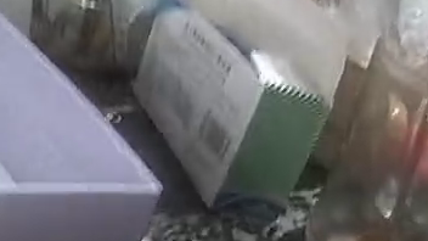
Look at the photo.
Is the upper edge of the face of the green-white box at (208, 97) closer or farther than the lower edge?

farther

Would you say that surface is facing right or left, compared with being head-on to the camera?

left

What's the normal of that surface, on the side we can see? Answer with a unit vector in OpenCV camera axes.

x=-0.84, y=-0.16, z=-0.52

